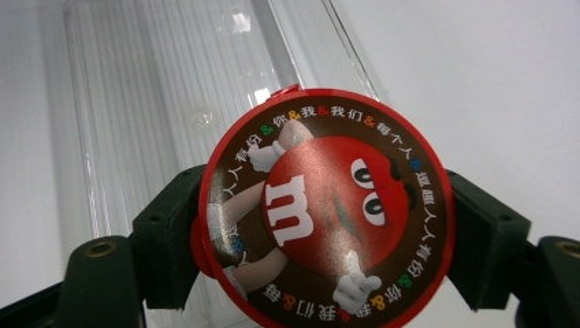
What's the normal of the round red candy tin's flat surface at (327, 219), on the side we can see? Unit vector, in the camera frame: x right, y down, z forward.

x=0.03, y=-0.22, z=-0.97

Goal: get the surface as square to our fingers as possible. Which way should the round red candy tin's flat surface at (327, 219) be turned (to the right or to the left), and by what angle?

Turn it left by 2°.

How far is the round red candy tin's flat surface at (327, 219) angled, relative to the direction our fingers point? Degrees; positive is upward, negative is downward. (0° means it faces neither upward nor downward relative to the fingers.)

30

